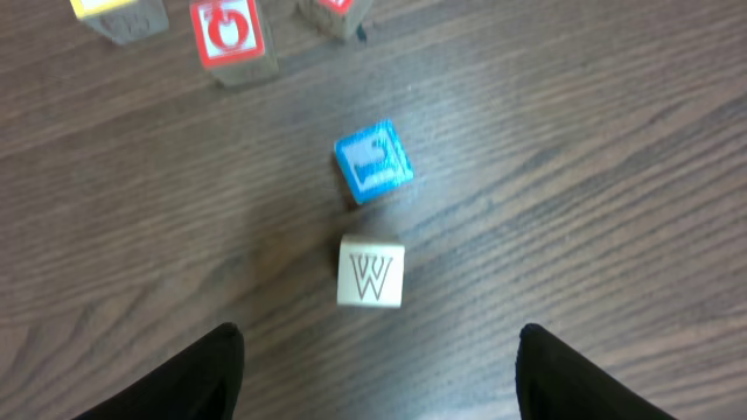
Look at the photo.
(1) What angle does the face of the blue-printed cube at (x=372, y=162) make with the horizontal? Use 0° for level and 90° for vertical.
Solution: 0 deg
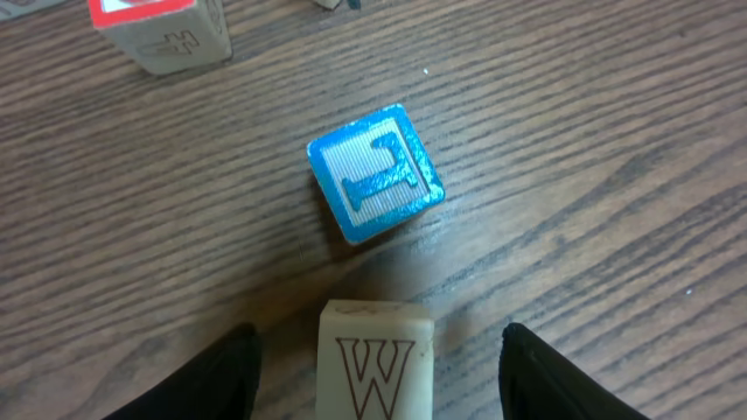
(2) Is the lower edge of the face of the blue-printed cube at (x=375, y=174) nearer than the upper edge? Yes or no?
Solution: yes
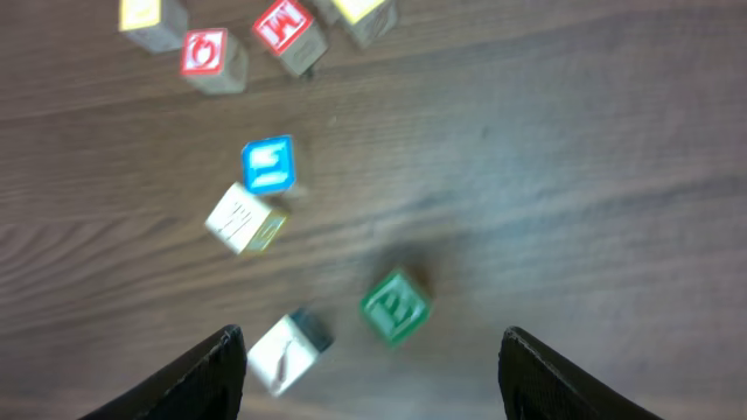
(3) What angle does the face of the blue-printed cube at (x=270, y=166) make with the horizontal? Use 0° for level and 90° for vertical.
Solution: 1 deg
